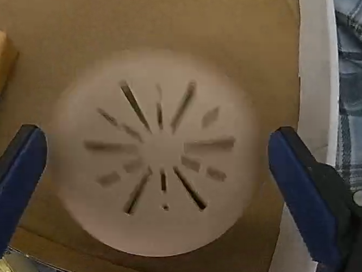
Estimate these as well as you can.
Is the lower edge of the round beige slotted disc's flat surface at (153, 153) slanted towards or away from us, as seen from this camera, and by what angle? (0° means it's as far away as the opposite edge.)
5° towards
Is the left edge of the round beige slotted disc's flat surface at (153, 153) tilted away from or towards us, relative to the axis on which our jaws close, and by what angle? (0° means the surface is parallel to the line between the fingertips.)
0°
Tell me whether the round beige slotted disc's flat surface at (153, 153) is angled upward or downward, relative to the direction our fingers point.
up
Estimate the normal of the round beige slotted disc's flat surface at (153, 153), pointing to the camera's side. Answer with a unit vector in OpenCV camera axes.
x=0.09, y=-0.15, z=-0.99
